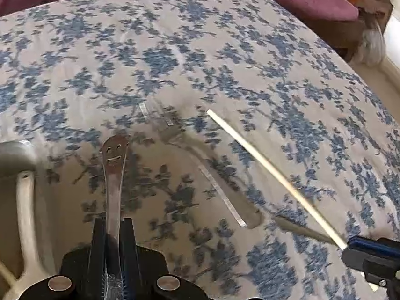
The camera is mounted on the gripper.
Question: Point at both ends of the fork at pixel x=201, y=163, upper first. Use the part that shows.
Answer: x=142, y=100 and x=256, y=227

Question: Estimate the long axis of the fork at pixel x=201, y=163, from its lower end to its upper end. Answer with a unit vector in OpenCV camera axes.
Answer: [-0.64, -0.67, 0.37]

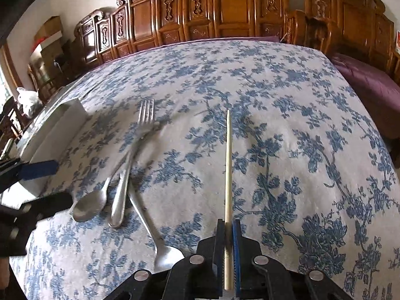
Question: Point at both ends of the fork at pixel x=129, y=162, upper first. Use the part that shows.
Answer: x=154, y=100 and x=113, y=227

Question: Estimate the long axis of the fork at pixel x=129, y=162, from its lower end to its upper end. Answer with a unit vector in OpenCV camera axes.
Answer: [0.05, -0.74, 0.67]

